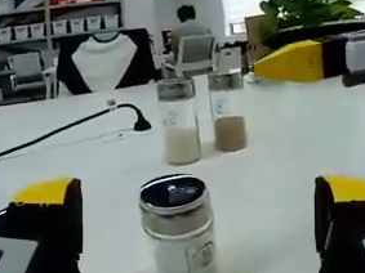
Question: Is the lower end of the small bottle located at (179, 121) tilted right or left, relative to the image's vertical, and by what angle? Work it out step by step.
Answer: Ends: lower (184, 164); upper (175, 78)
Result: 7 degrees right

